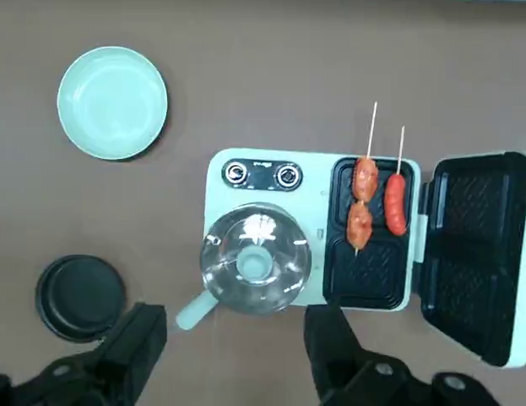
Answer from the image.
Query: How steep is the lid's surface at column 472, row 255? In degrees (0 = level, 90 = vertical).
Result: 82°
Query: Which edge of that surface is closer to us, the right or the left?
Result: right
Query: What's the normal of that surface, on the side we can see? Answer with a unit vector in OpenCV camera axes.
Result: (-0.99, -0.07, -0.13)
